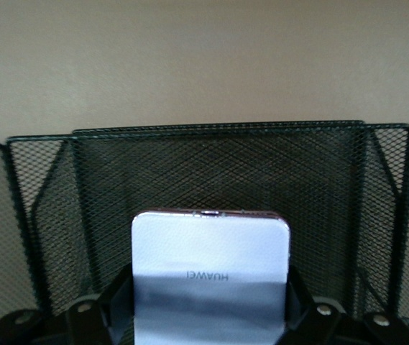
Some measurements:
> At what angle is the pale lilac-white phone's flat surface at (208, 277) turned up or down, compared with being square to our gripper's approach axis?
1° down.
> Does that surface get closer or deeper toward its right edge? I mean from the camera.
Closer.
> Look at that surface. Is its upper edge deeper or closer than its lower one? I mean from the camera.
Closer.
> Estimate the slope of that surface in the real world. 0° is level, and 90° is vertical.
6°.
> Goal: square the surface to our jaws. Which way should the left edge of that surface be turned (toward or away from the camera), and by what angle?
Turn it 4° toward the camera.
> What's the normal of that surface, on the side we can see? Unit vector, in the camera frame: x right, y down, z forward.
x=-0.16, y=0.13, z=-0.98
